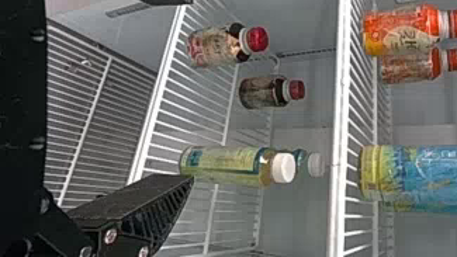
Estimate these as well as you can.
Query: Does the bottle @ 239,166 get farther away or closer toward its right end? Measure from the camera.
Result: closer
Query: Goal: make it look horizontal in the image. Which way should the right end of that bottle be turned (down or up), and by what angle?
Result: turn it up by 3°
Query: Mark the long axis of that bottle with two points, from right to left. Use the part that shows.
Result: 295,169 and 179,163
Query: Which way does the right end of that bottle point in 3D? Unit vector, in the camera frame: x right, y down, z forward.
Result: (0.82, 0.01, -0.57)
